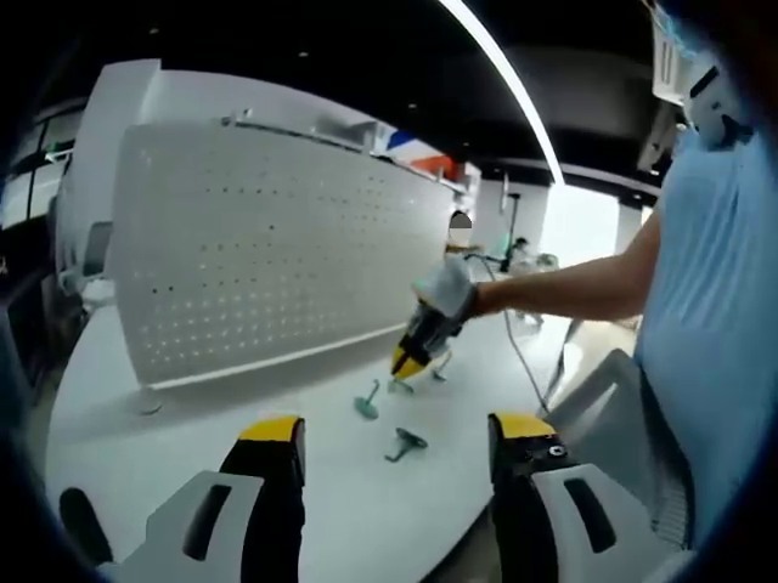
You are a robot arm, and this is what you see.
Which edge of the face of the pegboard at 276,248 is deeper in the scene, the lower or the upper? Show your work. Normal (right, down, forward): x=0.71, y=0.28, z=-0.65
Result: Lower.
